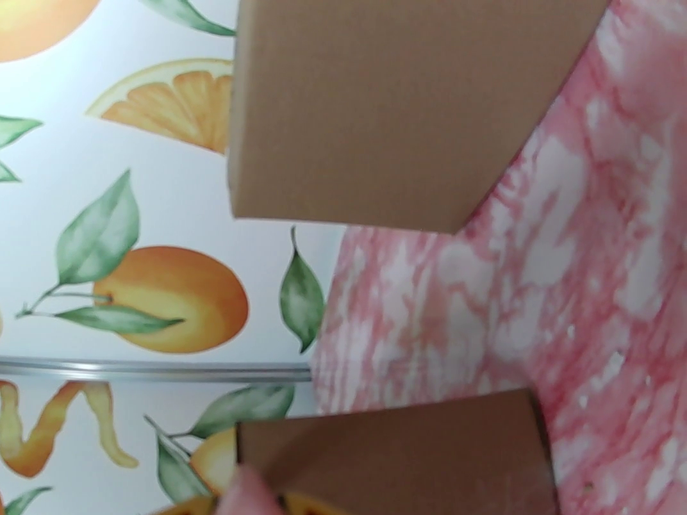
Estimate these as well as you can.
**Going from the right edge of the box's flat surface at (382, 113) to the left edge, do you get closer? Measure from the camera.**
yes

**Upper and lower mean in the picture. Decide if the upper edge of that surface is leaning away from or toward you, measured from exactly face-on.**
toward me

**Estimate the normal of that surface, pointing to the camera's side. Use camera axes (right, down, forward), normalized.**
x=0.12, y=0.85, z=-0.51

